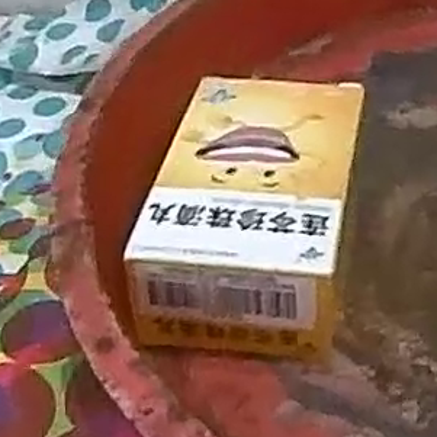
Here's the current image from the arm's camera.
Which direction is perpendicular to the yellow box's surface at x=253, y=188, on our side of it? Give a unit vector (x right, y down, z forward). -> x=-0.07, y=-0.78, z=-0.63
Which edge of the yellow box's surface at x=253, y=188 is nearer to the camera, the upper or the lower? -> Lower
